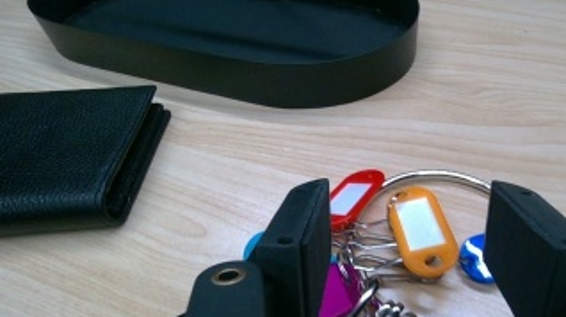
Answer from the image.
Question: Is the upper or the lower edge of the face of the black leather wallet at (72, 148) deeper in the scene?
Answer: Upper

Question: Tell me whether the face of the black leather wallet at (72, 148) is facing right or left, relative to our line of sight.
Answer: Left

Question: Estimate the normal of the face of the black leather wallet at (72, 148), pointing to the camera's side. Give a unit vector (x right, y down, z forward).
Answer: [-0.19, -0.73, -0.66]

